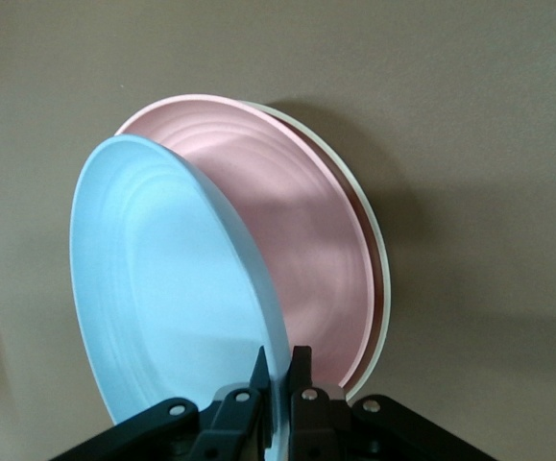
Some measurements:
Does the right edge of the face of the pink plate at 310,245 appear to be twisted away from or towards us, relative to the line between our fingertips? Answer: Towards us.
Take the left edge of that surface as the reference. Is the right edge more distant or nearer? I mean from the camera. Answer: Nearer.
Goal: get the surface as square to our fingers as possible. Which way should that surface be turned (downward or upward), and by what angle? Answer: Turn it 5 deg upward.
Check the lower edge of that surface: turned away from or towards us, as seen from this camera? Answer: Away from us.
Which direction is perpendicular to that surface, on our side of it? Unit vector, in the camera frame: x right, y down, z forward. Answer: x=-0.56, y=0.18, z=-0.81
